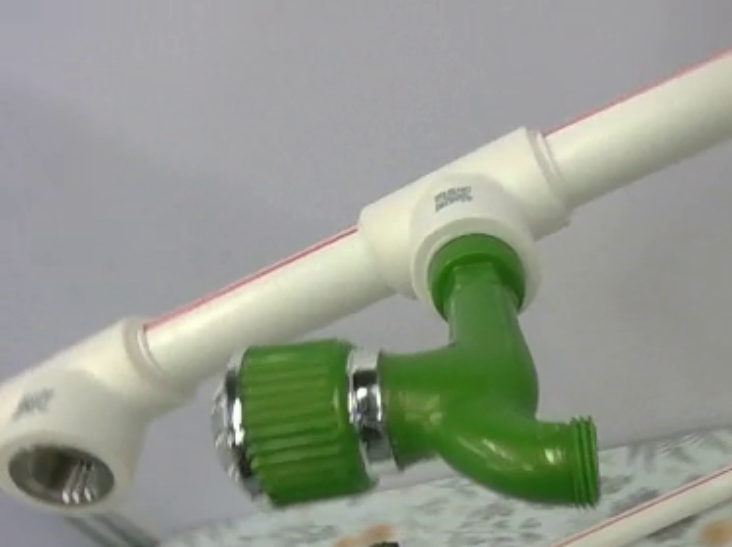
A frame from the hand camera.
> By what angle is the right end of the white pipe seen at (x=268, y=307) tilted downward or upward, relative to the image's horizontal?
up by 24°
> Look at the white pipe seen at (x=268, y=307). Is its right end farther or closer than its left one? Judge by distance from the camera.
closer
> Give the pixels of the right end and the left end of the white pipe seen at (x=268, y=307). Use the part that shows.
(x=374, y=260) and (x=152, y=359)
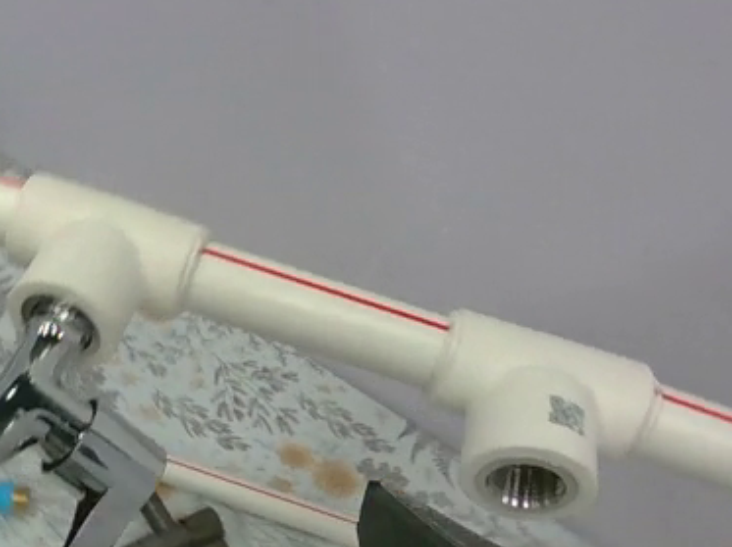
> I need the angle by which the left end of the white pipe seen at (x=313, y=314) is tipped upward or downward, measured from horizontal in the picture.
up by 19°
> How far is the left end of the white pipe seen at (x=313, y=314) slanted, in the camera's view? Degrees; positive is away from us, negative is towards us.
-3
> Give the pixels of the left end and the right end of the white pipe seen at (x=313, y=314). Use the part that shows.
(x=194, y=273) and (x=439, y=358)
